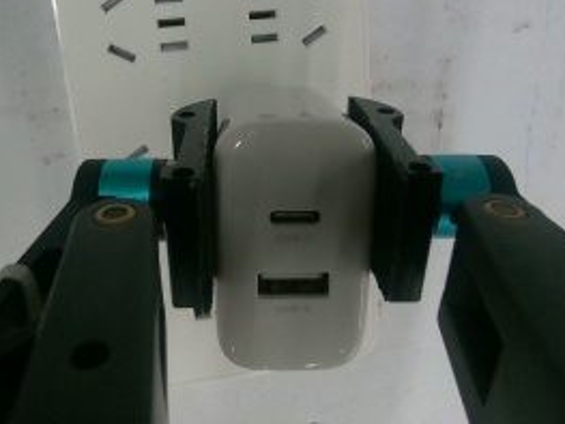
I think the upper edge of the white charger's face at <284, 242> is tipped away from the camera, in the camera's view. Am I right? nope
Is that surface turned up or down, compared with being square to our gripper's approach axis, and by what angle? 1 degree up
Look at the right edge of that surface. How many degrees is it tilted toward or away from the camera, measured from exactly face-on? 3 degrees away from the camera
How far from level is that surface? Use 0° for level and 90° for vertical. 11 degrees
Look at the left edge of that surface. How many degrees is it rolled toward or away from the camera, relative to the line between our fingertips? 2 degrees away from the camera
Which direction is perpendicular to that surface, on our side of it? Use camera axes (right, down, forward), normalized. [0.04, 0.38, -0.93]
